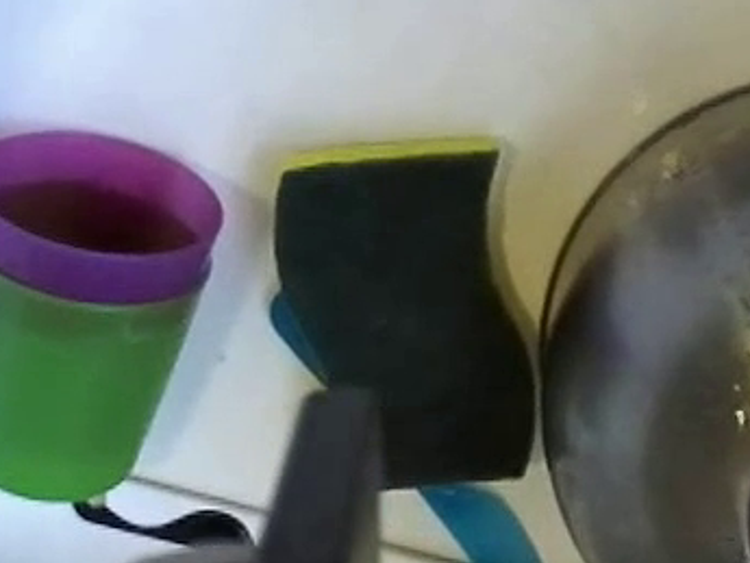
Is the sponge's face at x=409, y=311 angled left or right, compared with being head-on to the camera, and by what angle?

right by 5°

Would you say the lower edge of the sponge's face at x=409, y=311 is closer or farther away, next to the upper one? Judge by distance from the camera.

farther away

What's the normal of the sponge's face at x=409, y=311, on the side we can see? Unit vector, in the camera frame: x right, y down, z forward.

(0.07, 0.29, -0.95)

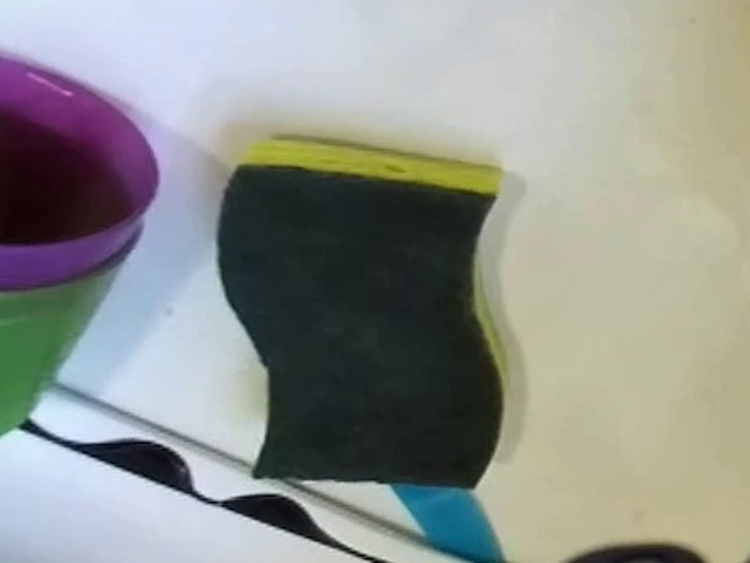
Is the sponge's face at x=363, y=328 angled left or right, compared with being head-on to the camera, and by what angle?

left by 10°

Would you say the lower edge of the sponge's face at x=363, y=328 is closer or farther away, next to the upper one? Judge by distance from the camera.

farther away

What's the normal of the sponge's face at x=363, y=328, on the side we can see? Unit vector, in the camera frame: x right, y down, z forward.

(-0.15, 0.48, -0.87)

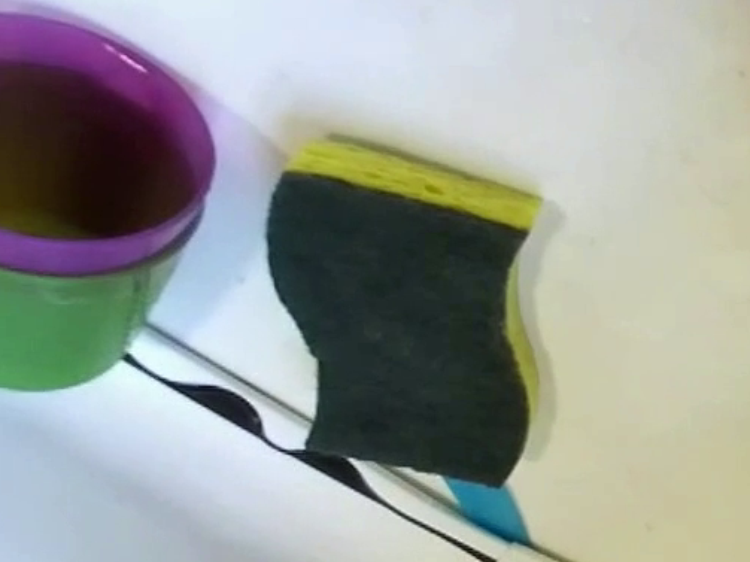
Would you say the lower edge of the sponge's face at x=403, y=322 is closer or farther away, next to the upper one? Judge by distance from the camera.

farther away

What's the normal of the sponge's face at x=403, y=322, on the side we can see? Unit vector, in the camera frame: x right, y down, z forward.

(-0.29, 0.57, -0.77)

